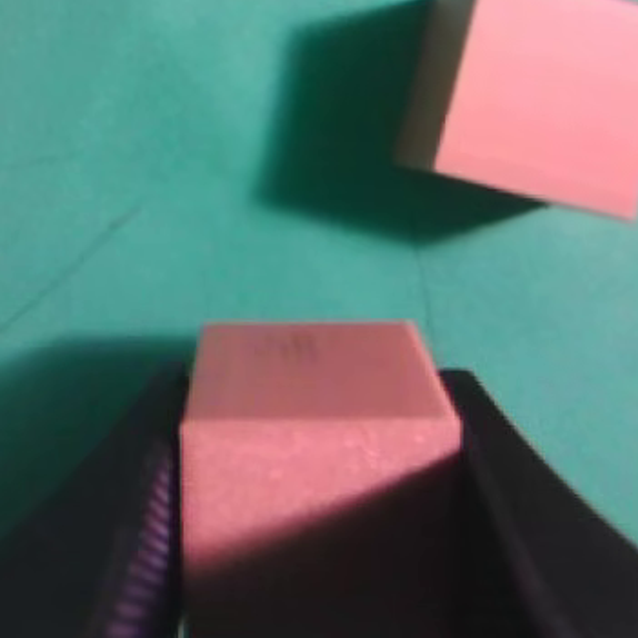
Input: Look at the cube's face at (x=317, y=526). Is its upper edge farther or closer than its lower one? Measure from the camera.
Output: closer
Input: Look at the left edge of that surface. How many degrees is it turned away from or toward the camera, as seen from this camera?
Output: toward by 3°
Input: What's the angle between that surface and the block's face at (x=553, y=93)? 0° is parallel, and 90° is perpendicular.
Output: 8°
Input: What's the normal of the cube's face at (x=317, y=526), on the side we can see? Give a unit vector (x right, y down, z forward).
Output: x=0.04, y=0.35, z=-0.94
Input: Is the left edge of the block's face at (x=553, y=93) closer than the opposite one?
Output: yes
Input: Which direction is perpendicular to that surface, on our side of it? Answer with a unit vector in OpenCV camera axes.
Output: x=0.08, y=0.22, z=-0.97
